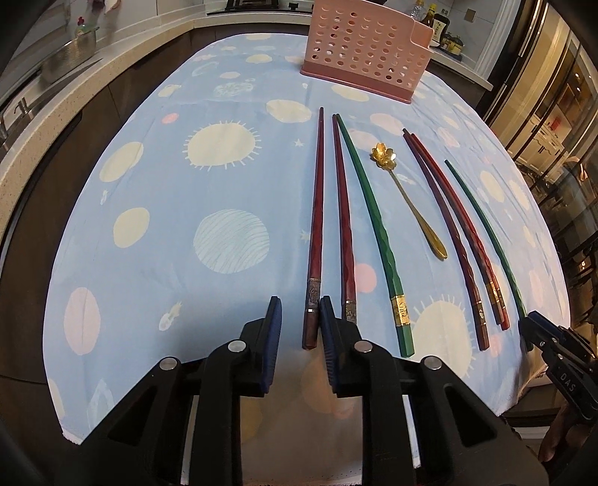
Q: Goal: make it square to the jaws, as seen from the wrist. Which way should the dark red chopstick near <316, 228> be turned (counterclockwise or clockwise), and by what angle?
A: Turn it 6° counterclockwise.
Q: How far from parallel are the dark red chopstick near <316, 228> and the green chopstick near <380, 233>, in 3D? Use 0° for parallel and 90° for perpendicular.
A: 10°.
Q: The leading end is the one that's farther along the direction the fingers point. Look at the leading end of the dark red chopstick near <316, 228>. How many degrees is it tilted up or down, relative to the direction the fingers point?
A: 46° up.
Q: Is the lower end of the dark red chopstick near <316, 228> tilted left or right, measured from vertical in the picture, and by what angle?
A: 3° left.
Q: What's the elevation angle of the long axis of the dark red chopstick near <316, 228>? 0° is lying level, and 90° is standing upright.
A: 0°.
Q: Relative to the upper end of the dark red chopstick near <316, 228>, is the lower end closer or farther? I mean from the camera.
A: Closer.
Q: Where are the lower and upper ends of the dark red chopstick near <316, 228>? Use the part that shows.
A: <309, 349> and <321, 107>
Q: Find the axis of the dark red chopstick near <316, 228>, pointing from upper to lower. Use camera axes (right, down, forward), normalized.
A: (-0.08, 0.87, -0.48)
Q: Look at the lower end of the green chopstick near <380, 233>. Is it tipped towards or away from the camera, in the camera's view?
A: Towards.
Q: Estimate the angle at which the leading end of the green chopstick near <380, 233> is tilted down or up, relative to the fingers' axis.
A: 47° up.
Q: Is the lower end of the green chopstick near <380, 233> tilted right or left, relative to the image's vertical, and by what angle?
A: 16° right.
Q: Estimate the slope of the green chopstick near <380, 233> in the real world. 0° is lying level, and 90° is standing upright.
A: 1°.
